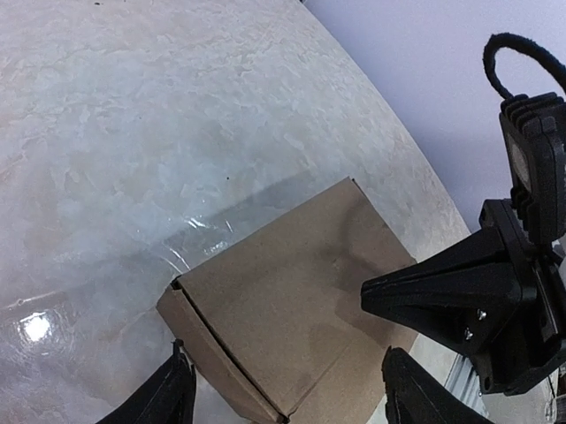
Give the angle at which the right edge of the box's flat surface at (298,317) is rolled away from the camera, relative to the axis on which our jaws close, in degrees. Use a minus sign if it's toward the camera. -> 34
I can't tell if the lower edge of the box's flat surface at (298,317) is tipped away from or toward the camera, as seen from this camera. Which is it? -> Toward the camera
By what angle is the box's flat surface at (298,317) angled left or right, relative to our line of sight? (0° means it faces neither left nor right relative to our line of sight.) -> 36° right
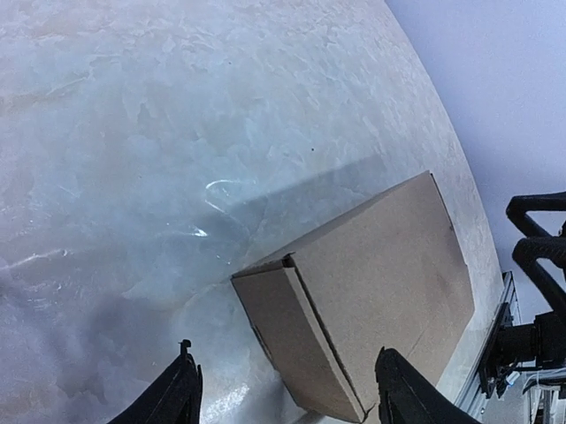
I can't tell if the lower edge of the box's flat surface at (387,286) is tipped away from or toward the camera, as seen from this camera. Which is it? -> Toward the camera
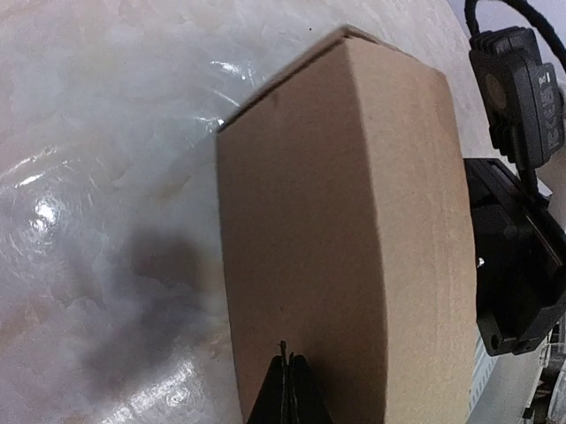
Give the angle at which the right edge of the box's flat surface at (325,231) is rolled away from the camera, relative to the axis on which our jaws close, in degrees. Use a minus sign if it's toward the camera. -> -53
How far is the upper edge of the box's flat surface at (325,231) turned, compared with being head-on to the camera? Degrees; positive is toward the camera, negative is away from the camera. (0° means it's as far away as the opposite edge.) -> 5
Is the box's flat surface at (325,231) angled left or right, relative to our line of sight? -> Left
